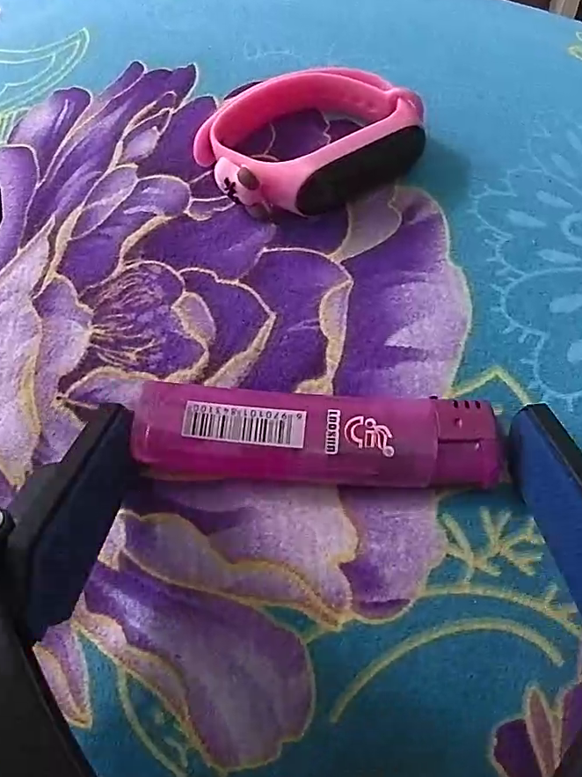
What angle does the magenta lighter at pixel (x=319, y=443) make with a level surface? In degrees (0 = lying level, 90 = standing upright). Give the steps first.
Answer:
Ends: right (x=508, y=444); left (x=130, y=426)
Axis, left to right (right, down, forward): x=0.99, y=0.05, z=-0.09
Up: x=-0.04, y=-0.37, z=-0.93
Result: 1 deg.
